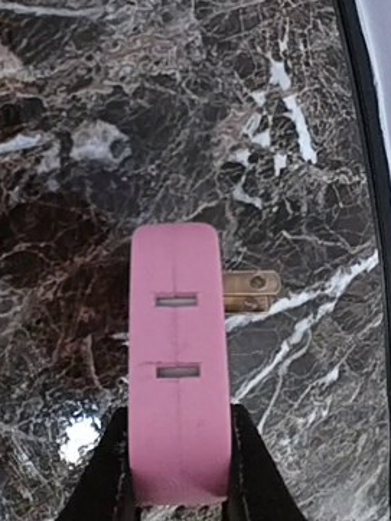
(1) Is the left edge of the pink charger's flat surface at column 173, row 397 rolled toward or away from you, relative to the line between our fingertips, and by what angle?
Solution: Toward by 2°.
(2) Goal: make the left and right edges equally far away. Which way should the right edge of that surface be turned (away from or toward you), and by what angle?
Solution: Turn it toward me by 1°.
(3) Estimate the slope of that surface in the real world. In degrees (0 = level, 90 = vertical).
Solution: 45°.
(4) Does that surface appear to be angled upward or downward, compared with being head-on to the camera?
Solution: Up.
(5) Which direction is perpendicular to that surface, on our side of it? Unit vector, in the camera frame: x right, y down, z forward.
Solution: x=0.06, y=-0.41, z=-0.91
